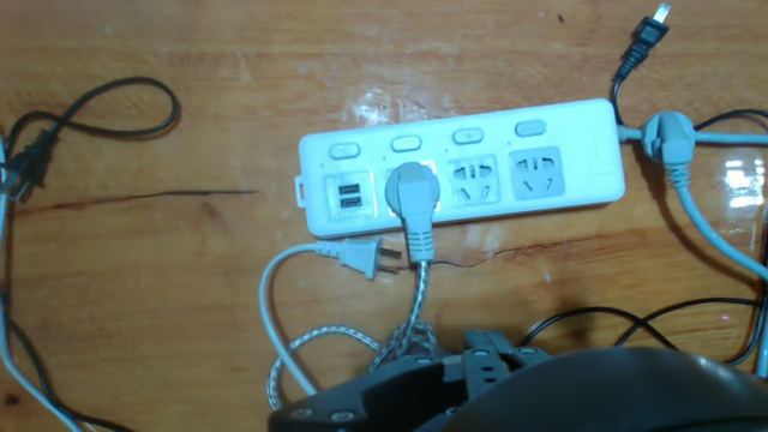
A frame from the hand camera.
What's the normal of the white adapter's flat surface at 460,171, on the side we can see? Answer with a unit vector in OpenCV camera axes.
[-0.02, -0.03, -1.00]
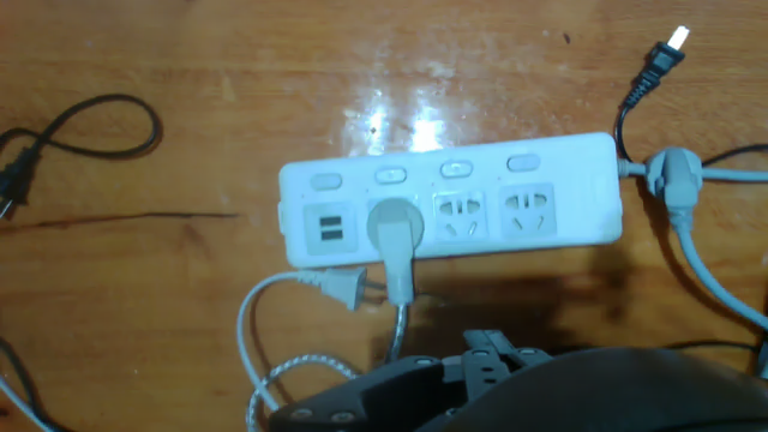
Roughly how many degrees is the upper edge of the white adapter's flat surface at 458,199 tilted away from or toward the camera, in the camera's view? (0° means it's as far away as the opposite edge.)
2 degrees toward
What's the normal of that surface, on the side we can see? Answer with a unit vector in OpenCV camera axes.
[-0.07, 0.07, -1.00]
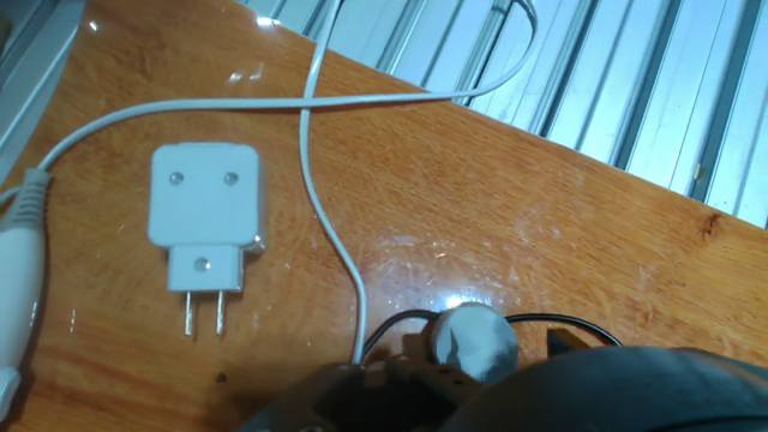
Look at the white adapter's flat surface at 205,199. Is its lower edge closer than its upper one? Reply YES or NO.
YES
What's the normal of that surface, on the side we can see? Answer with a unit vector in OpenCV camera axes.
[0.07, -0.22, -0.97]
